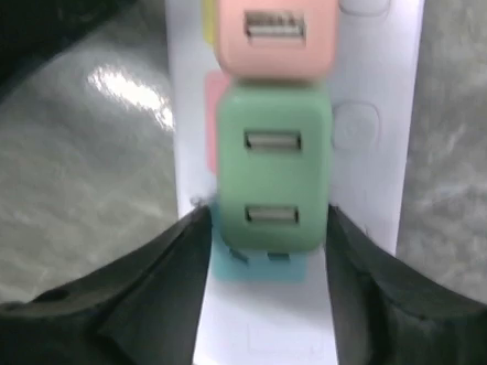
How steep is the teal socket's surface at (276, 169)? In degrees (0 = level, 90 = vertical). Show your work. Normal (right, down, forward): x=-0.11, y=0.40, z=-0.91
Up: x=-0.12, y=0.36, z=-0.93
Result: 2°
